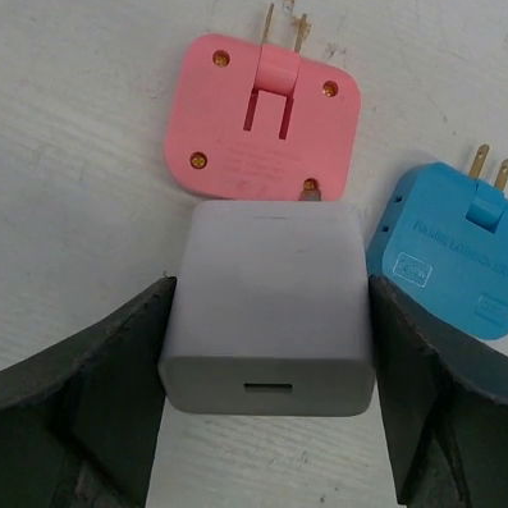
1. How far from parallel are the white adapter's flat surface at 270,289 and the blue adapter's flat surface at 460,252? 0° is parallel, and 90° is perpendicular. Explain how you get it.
Normal (right, down, forward): [-0.06, -0.58, -0.81]
Other normal: [0.14, 0.06, -0.99]
Result: 41°.
